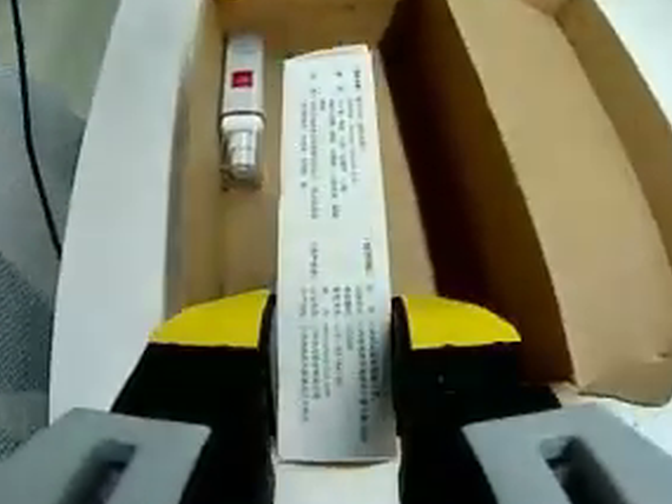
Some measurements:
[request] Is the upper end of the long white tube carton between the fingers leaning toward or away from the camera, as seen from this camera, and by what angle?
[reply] Away by 16°.
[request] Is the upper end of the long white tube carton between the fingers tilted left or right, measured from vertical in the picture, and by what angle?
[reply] 0°.
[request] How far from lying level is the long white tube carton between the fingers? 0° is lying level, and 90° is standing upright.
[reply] 8°.
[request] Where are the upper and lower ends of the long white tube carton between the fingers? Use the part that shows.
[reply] column 334, row 46 and column 334, row 465
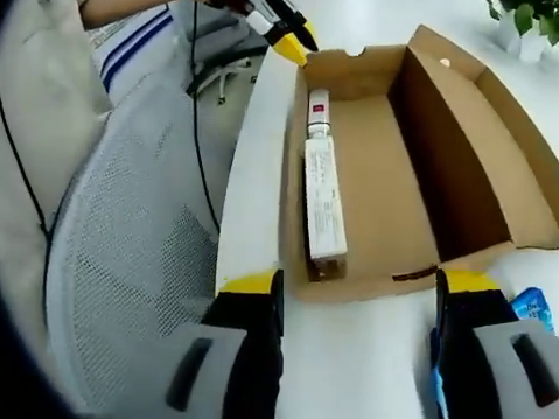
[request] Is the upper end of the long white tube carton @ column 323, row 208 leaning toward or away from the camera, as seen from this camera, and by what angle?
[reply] Away by 29°.
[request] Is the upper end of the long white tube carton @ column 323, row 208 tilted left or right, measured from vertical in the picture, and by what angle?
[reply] Left by 5°.
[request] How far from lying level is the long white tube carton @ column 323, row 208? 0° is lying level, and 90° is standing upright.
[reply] 2°.
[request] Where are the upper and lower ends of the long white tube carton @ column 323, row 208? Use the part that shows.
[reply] column 317, row 137 and column 330, row 278
